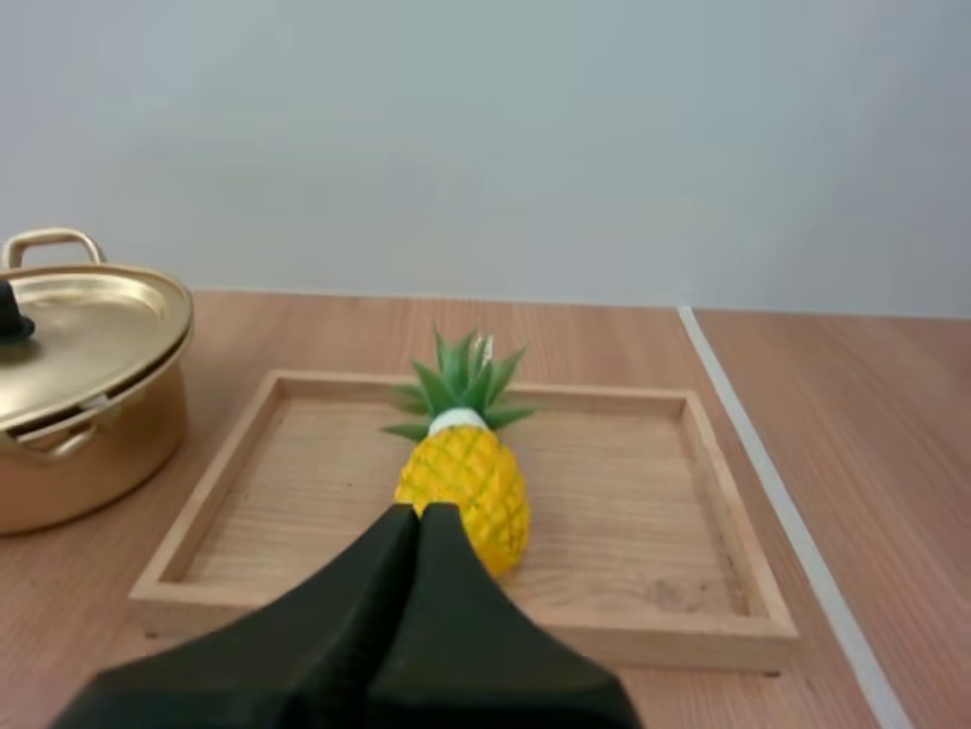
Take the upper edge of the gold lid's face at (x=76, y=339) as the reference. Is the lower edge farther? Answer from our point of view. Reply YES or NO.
NO
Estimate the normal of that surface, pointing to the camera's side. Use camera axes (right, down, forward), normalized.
x=0.09, y=-0.84, z=-0.53
